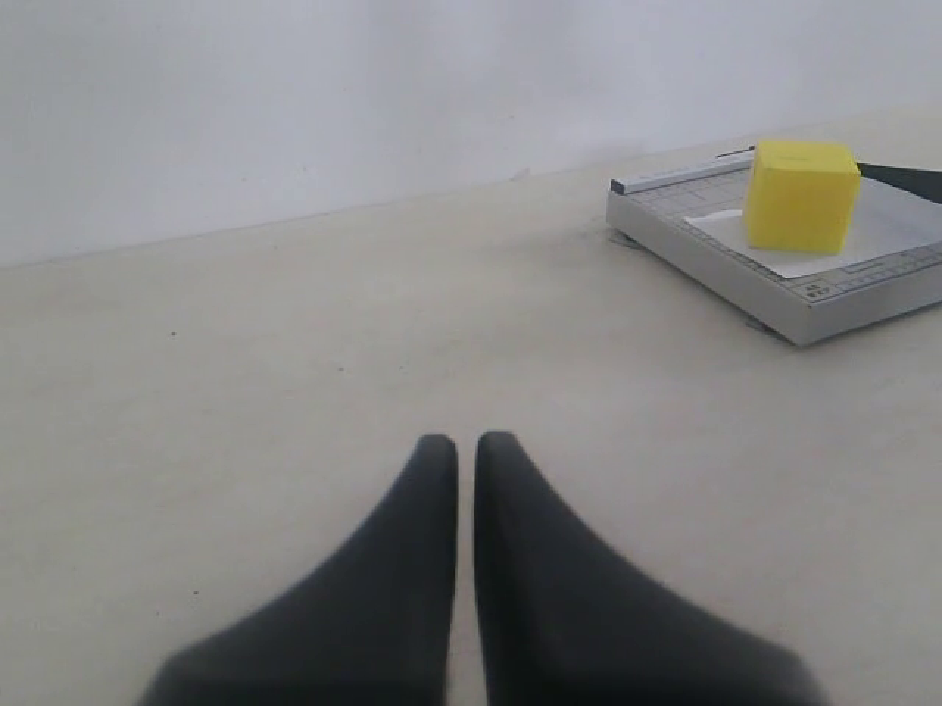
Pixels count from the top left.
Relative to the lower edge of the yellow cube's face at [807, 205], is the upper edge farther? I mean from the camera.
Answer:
nope
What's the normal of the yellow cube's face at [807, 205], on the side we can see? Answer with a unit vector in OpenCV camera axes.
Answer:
[-0.23, 0.57, -0.79]
